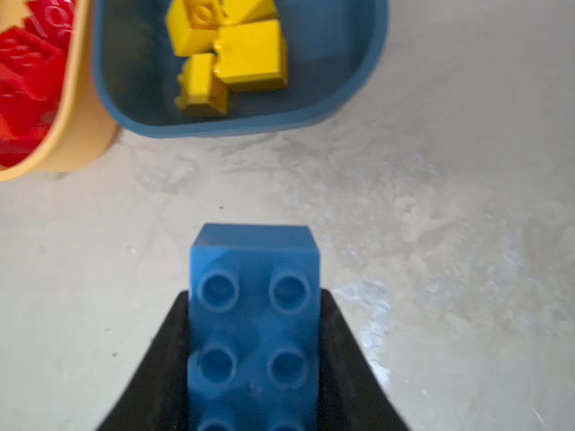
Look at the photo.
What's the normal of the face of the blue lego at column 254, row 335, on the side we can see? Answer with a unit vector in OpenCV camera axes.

(0.11, 0.17, -0.98)

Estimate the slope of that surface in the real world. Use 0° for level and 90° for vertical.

18°

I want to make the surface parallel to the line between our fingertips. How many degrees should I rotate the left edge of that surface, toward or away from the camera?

0°

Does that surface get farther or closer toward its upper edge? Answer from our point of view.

closer

